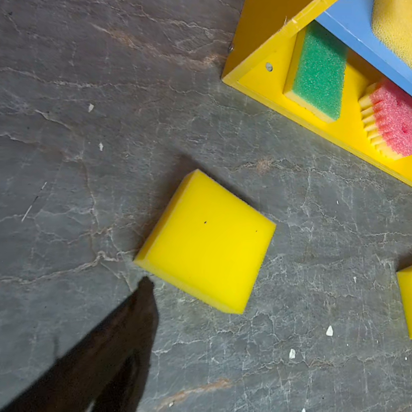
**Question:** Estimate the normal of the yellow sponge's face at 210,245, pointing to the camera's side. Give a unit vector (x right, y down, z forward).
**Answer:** x=0.39, y=-0.11, z=-0.92

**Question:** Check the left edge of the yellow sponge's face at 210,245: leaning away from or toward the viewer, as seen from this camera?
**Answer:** toward the viewer

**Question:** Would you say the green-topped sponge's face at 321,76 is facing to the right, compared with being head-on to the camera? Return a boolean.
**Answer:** true

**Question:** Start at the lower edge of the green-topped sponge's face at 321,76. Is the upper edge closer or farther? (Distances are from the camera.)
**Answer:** farther

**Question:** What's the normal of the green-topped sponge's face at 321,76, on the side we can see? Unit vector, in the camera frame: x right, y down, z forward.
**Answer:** x=0.39, y=-0.09, z=-0.92

